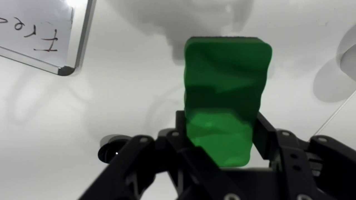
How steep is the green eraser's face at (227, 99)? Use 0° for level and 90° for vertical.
9 degrees.

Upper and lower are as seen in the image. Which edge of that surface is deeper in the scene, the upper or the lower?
Lower.

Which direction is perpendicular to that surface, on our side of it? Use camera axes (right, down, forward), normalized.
(-0.02, 0.38, -0.92)

